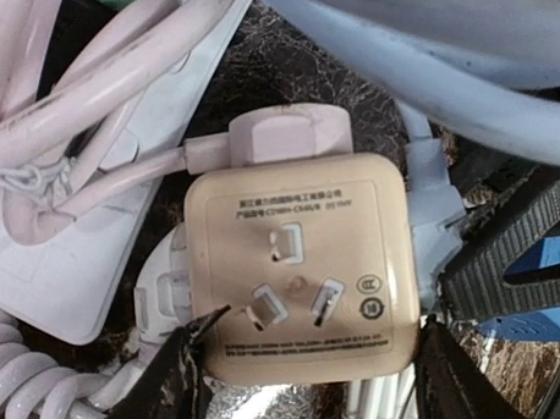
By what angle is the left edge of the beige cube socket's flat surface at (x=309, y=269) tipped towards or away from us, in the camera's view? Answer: away from us by 6°
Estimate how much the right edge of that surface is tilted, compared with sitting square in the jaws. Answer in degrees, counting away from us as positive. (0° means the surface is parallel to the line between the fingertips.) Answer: -5
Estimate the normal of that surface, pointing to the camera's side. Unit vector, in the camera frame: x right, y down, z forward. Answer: x=-0.17, y=-0.10, z=-0.98
